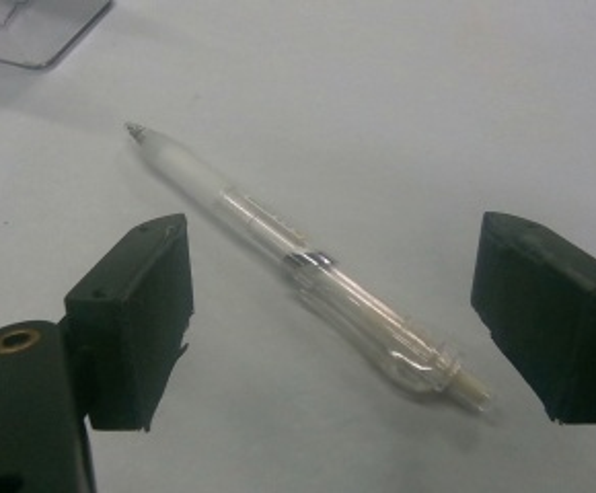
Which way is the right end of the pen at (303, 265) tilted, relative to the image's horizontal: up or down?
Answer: down
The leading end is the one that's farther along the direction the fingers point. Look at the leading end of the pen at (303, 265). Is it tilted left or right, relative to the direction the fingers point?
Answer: left
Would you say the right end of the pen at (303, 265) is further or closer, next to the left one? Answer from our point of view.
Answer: closer
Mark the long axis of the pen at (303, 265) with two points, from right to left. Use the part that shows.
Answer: (481, 413) and (130, 121)
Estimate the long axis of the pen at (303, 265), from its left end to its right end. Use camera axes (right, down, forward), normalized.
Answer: x=0.72, y=0.59, z=-0.38
